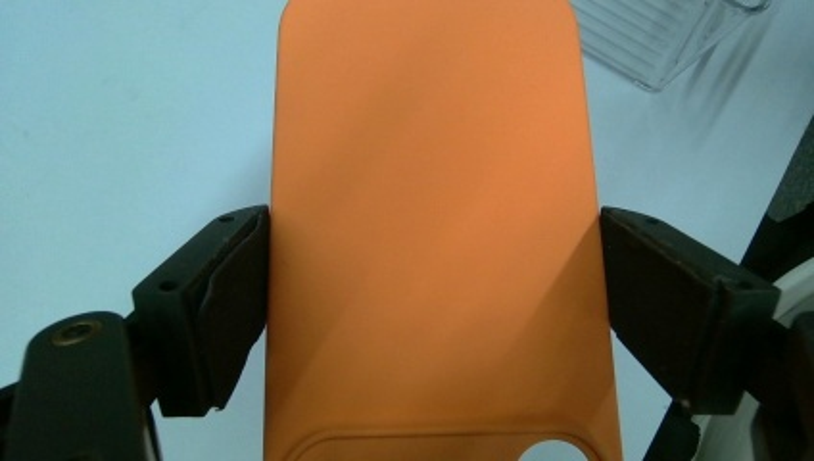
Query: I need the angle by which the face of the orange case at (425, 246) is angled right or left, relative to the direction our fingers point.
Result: 1 degree right
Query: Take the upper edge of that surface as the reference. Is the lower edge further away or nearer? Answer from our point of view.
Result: Nearer
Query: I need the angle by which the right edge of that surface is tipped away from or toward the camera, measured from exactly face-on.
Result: 3 degrees away
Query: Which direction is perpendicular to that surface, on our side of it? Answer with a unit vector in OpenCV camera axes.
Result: (0.01, -0.18, -0.98)
